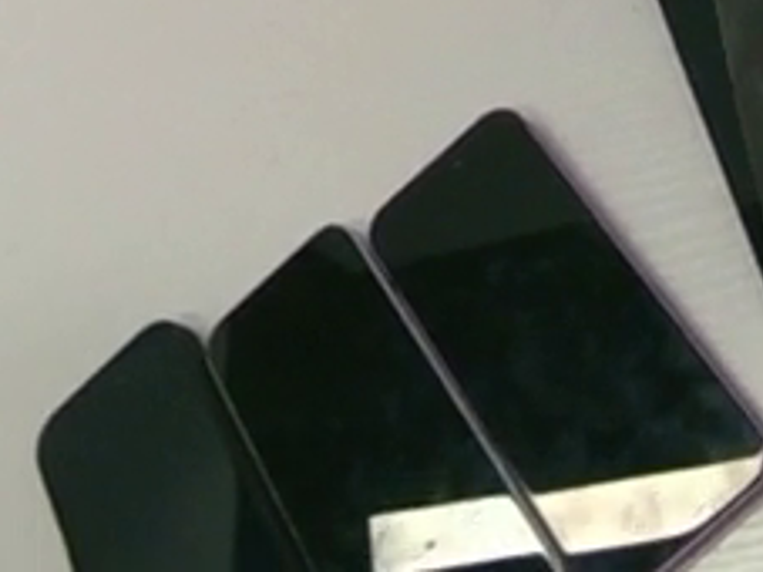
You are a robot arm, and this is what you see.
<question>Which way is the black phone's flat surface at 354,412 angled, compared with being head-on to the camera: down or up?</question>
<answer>up</answer>
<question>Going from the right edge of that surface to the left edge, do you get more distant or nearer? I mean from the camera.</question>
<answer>more distant</answer>
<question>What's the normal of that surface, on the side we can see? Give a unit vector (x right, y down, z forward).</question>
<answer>[-0.45, -0.24, -0.86]</answer>
